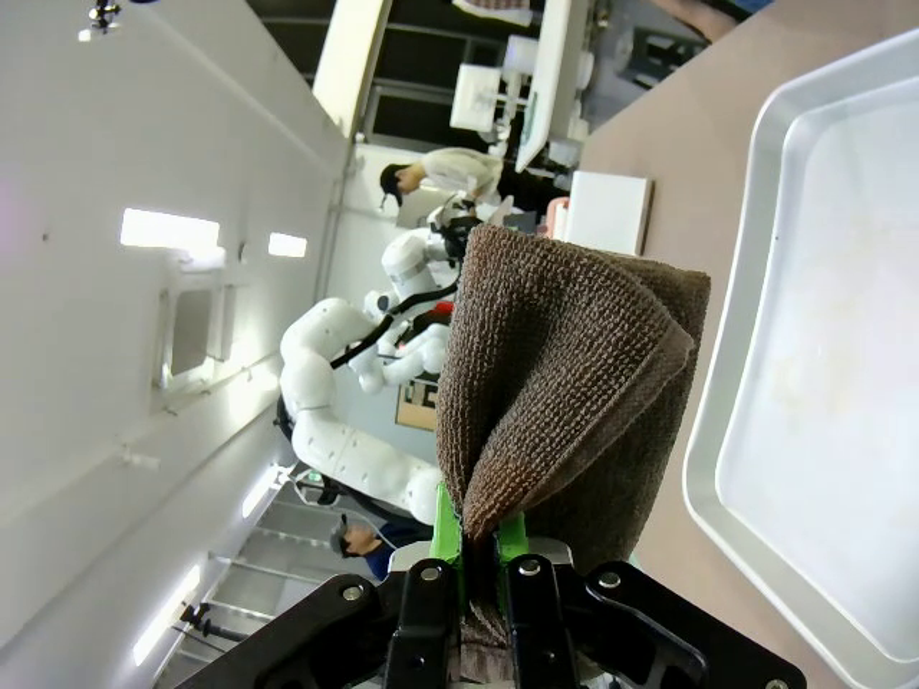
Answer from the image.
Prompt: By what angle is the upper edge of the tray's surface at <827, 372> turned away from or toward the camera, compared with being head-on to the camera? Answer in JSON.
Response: {"direction": "away", "degrees": 13}

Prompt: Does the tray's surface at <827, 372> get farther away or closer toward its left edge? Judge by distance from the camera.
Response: farther away

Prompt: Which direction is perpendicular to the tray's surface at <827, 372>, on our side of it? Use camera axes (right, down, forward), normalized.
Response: (-0.98, -0.17, -0.08)

